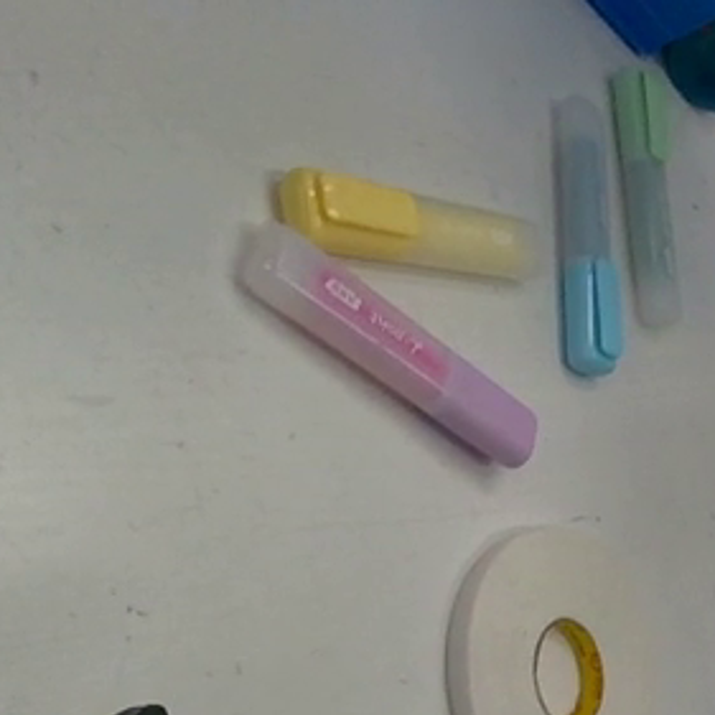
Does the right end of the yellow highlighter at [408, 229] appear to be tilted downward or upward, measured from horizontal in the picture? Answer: Down
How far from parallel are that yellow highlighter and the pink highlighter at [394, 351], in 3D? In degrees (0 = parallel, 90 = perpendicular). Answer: 33 degrees
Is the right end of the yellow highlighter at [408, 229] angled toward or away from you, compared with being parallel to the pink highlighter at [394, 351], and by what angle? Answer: 24 degrees away
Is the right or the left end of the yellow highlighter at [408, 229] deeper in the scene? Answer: Right
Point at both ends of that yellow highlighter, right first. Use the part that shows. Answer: [535, 255] and [276, 202]
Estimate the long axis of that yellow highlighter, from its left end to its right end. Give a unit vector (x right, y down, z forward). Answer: (0.71, 0.03, 0.71)
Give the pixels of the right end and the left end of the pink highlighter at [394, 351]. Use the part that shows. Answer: [533, 452] and [246, 245]
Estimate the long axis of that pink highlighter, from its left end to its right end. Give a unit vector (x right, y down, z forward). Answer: (0.76, 0.51, 0.41)
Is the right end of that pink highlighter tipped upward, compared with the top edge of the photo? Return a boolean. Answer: False
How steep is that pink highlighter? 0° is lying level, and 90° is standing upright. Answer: 4 degrees
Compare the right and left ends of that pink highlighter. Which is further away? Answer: Right
